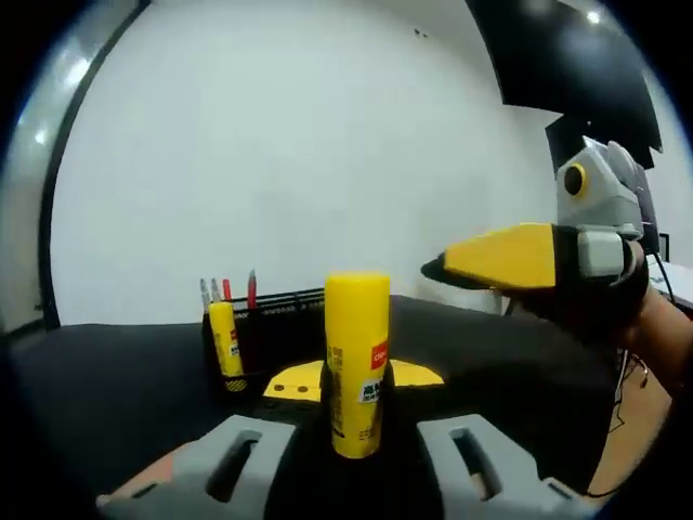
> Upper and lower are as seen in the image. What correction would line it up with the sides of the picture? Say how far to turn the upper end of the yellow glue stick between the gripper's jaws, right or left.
0°
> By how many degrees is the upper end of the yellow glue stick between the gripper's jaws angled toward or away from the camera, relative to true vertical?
1° away
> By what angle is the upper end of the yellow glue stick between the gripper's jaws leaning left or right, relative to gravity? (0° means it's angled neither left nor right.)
3° right
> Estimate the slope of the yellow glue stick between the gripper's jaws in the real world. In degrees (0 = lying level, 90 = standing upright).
87°
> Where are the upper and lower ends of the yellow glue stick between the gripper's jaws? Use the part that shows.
(x=357, y=273) and (x=356, y=458)
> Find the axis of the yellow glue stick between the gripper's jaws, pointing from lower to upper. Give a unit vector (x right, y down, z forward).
(-0.01, -1.00, -0.04)
